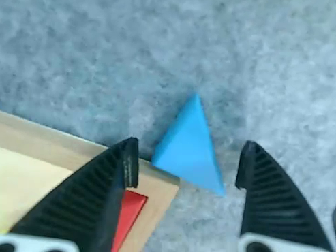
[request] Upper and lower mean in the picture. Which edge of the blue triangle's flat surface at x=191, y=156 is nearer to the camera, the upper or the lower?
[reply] upper
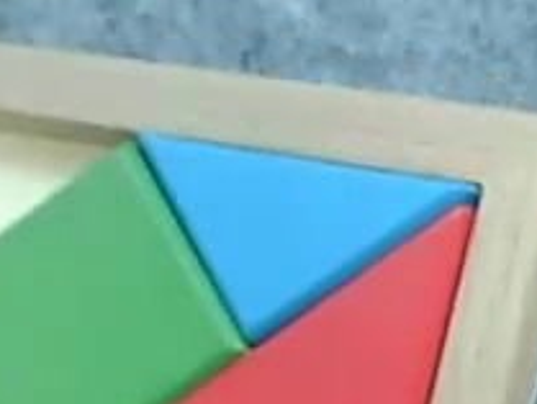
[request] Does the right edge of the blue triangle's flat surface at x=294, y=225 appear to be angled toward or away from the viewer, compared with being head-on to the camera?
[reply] toward
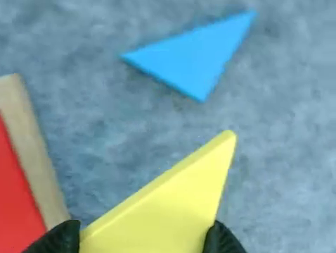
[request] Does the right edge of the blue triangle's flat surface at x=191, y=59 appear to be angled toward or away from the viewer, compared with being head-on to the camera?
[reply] away
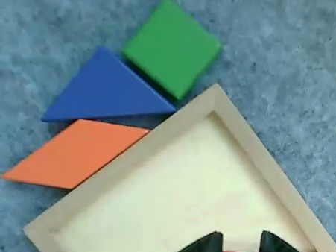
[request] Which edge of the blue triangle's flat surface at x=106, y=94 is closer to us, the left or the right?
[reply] right
